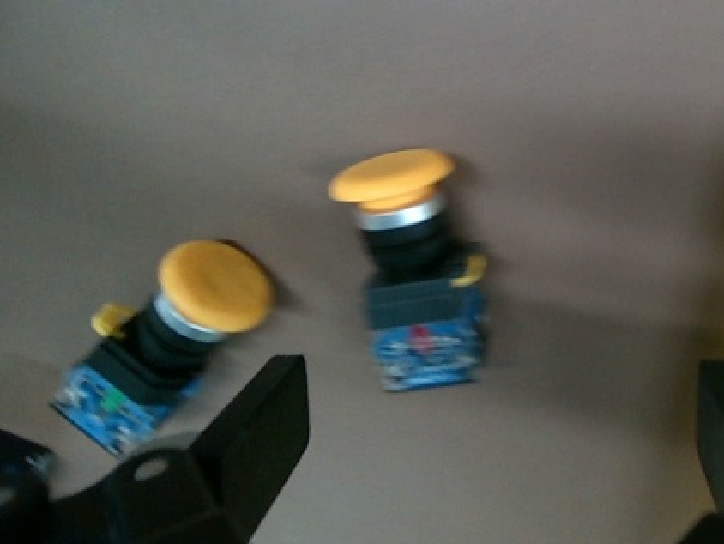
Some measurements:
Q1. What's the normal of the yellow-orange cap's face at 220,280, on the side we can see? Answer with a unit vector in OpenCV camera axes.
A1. [0.49, -0.53, -0.69]

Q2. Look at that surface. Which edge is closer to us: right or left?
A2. The left edge.

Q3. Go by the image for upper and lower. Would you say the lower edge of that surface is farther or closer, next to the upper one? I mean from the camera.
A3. Closer.

